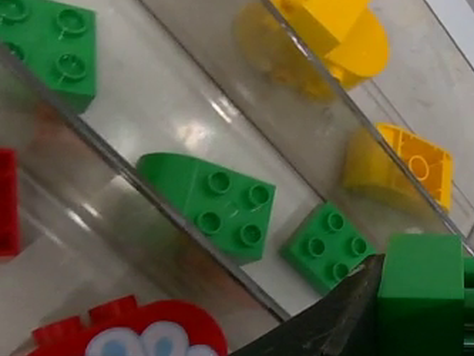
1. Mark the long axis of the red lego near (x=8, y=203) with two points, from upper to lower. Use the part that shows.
(x=7, y=148) and (x=10, y=258)
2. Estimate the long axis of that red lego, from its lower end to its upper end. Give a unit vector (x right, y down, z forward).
[-0.05, -0.98, 0.18]
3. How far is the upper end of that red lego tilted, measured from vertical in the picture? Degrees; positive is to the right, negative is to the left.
-2
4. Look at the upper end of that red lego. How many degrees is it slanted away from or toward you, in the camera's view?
8° away from me
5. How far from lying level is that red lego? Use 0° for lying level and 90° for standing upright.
5°
